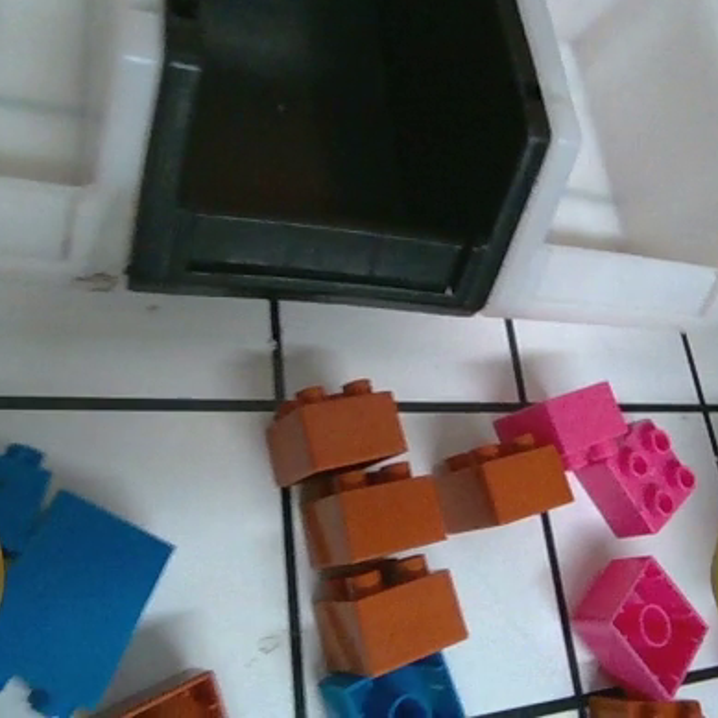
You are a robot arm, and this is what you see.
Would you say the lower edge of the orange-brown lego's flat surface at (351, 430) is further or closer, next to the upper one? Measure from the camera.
closer
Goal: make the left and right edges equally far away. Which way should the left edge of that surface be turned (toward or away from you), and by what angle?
turn it away from me by 23 degrees
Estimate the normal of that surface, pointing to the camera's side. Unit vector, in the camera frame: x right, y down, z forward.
[0.39, -0.29, -0.87]
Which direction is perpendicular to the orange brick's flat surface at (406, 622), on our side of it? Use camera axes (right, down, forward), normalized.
[0.41, -0.29, -0.87]
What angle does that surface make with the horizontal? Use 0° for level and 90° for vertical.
2 degrees
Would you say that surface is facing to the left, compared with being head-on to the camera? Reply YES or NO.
NO
